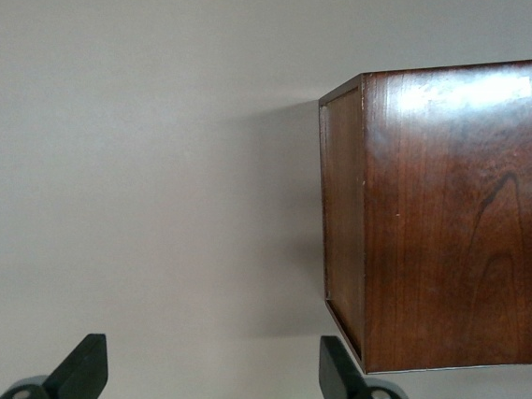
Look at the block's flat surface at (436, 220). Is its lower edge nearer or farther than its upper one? Farther.
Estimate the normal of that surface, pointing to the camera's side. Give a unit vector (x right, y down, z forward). x=0.07, y=0.13, z=-0.99
